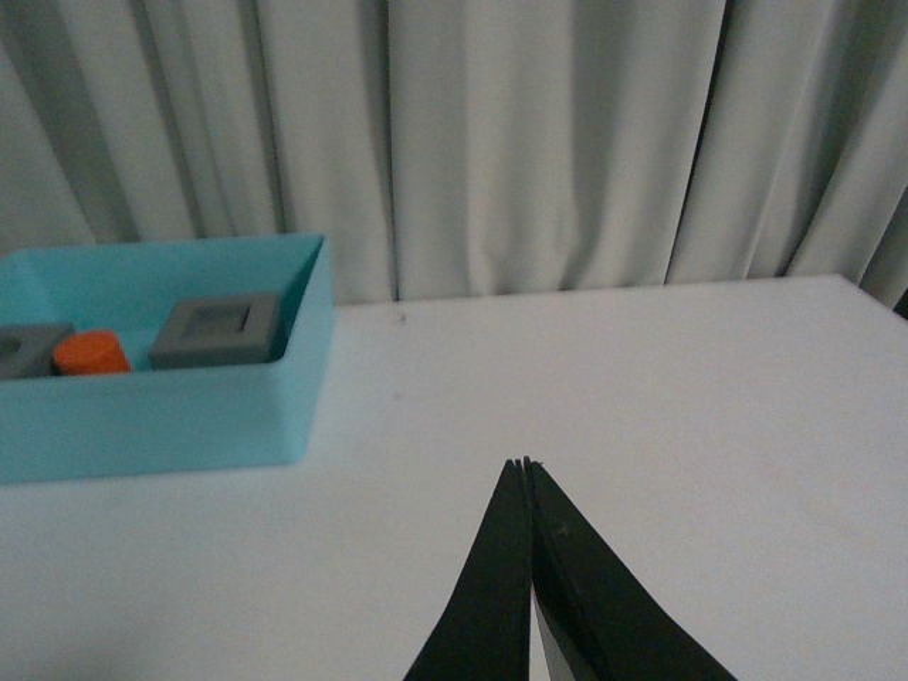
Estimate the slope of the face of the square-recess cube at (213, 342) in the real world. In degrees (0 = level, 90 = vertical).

1 degree

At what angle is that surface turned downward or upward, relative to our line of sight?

58 degrees upward

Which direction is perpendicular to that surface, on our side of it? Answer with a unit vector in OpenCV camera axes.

[0.00, -0.83, -0.56]

